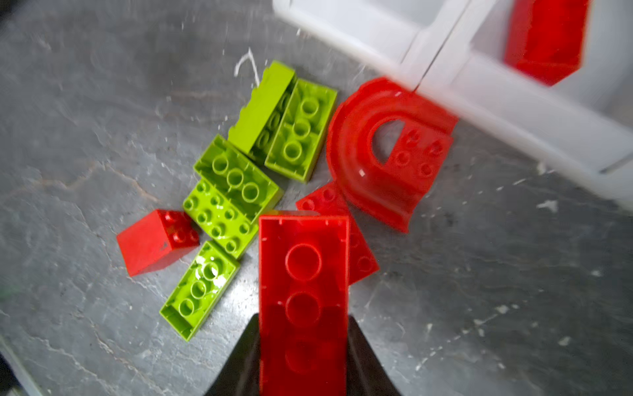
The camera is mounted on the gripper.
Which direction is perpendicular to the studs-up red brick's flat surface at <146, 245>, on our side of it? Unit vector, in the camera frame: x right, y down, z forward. [-0.10, -0.11, -0.99]
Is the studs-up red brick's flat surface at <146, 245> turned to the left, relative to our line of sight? yep
